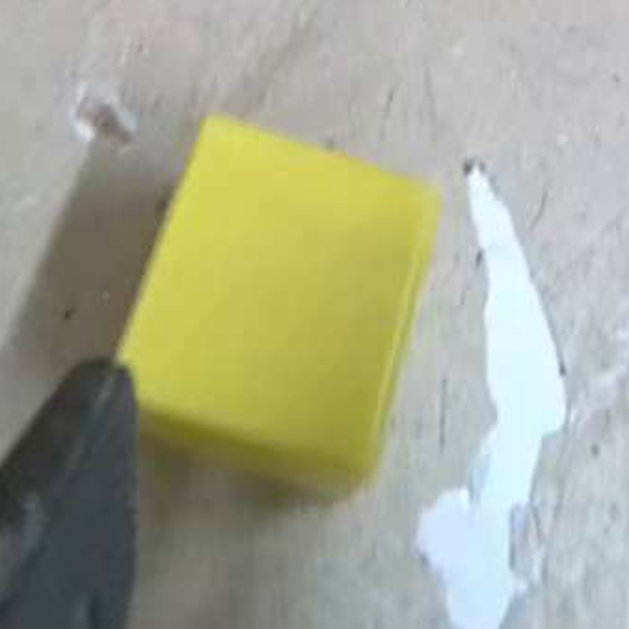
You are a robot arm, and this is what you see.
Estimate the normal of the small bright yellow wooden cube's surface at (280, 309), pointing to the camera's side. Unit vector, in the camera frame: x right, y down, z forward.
x=0.04, y=-0.18, z=-0.98
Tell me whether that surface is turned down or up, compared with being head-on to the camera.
up
